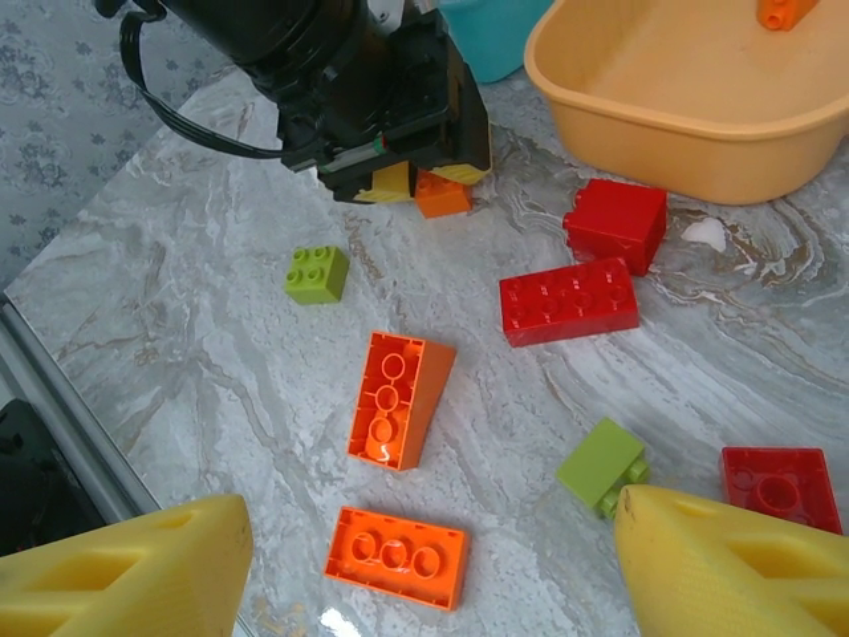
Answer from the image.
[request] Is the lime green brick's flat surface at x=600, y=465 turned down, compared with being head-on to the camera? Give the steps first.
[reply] Normal (right, down, forward): (-0.37, -0.47, -0.80)
Result: no
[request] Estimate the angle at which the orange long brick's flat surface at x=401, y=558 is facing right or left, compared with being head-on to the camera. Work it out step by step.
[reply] Normal (right, down, forward): (-0.37, -0.43, -0.83)
Result: 24 degrees left
